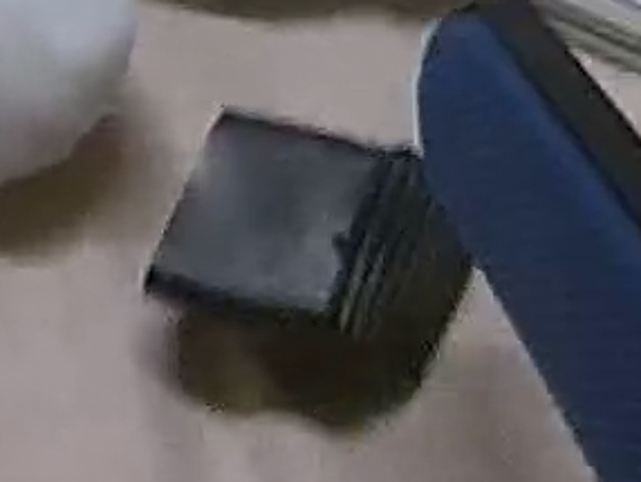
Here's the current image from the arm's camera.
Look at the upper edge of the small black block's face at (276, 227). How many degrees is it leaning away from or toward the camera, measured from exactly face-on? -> away from the camera by 16°
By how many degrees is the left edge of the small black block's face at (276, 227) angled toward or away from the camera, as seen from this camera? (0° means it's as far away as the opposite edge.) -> away from the camera by 2°
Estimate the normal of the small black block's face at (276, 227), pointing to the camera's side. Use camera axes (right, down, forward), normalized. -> x=0.00, y=-0.26, z=-0.96
